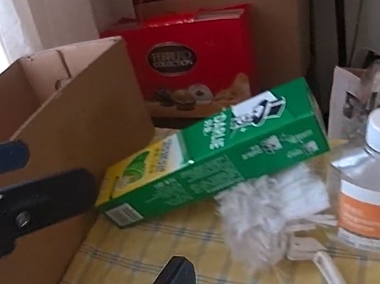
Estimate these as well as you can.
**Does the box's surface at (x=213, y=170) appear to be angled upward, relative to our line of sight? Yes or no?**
No.

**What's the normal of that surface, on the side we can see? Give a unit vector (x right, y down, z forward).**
(-0.16, 0.60, -0.78)

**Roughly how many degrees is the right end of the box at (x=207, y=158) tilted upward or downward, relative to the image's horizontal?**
Up by 23°.

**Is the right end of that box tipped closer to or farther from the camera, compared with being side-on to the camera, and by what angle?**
Closer by 28°.

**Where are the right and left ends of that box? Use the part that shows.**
(x=320, y=113) and (x=97, y=206)

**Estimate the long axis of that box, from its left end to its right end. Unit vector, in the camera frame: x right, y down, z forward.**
(0.82, -0.36, -0.44)

